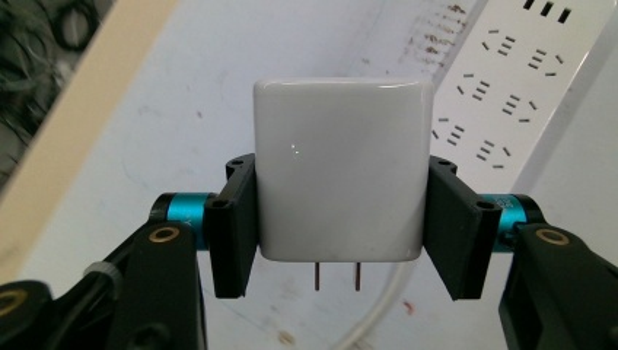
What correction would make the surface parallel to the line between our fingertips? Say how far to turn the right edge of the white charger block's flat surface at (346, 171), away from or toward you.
Turn it 1 degree away from me.
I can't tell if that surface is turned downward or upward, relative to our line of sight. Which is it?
Down.
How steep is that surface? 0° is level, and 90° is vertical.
20 degrees.
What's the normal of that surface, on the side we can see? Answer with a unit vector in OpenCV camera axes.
[-0.01, 0.21, -0.98]
